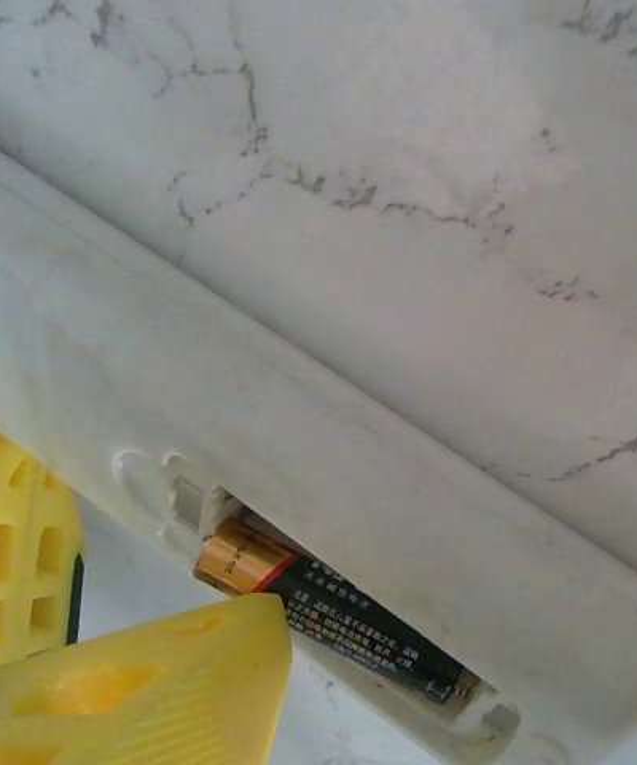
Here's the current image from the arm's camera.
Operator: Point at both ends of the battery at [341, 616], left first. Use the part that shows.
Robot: [210, 535] and [471, 696]
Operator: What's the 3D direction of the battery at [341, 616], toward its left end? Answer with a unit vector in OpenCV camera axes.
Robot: (-0.81, -0.50, 0.30)
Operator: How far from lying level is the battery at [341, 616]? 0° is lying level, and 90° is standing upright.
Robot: 2°.
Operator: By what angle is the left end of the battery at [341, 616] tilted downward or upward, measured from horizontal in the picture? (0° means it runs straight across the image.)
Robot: Up by 32°.
